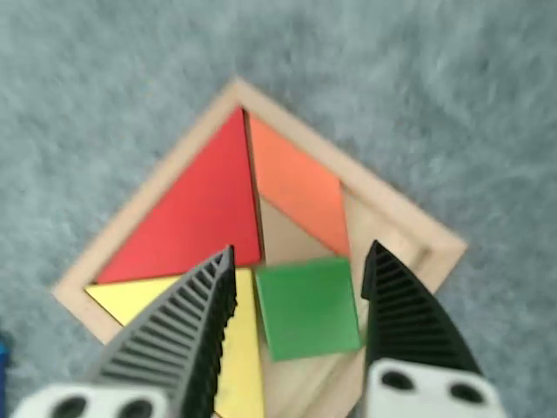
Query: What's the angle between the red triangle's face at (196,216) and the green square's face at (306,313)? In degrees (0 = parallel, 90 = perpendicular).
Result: 4°.
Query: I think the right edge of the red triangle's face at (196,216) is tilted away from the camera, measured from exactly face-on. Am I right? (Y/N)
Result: N
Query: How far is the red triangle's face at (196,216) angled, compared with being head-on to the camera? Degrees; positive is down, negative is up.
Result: -10
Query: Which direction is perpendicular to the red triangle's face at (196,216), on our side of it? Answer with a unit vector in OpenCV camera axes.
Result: x=-0.07, y=-0.19, z=-0.98
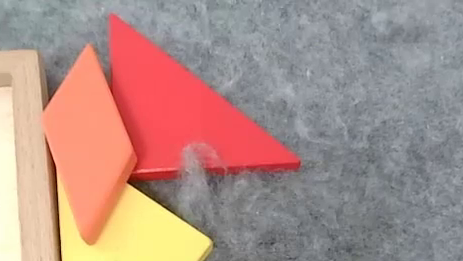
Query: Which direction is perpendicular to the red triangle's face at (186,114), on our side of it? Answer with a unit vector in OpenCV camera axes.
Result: x=0.05, y=-0.50, z=-0.86
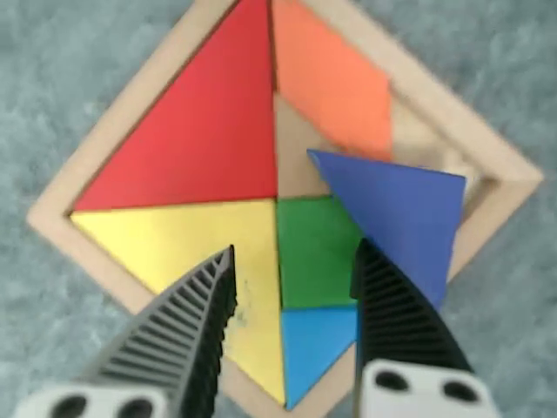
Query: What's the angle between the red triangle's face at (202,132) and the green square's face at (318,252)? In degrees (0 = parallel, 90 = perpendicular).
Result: 1°.
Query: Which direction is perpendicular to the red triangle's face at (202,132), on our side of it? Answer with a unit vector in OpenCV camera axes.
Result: x=-0.06, y=0.07, z=-1.00
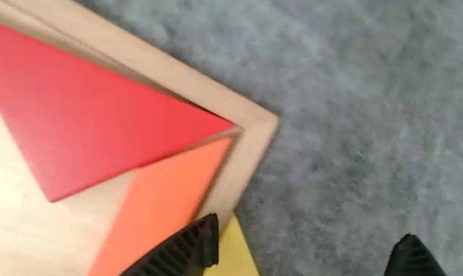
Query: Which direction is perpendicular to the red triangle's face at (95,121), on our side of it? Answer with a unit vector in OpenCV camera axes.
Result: x=0.13, y=0.02, z=-0.99
